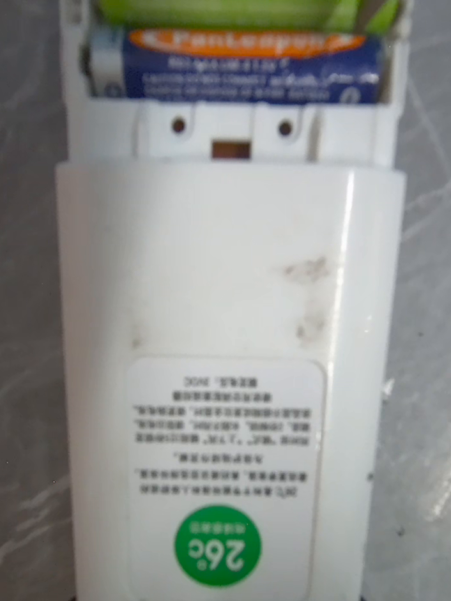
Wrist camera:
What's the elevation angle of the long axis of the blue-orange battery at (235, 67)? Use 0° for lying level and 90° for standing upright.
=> 7°.
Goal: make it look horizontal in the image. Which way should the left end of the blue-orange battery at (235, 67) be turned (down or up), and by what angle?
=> Turn it down by 2°.
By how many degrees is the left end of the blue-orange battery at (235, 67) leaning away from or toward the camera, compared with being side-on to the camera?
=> 0°.
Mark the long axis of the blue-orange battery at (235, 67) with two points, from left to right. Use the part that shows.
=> (89, 63) and (383, 71)
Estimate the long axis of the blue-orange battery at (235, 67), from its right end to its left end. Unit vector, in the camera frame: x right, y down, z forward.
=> [-1.00, -0.04, 0.01]
